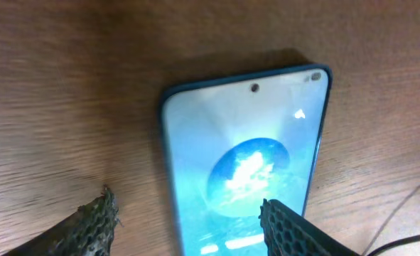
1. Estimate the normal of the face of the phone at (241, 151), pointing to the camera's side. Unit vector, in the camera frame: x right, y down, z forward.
x=0.34, y=0.43, z=-0.84
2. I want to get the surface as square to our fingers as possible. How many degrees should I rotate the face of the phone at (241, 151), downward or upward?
Turn it 1° up
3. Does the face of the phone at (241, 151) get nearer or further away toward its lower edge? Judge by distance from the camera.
Further away
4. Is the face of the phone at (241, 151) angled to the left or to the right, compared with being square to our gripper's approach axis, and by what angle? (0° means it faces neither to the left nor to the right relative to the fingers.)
16° right
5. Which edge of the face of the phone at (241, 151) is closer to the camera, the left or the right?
Left
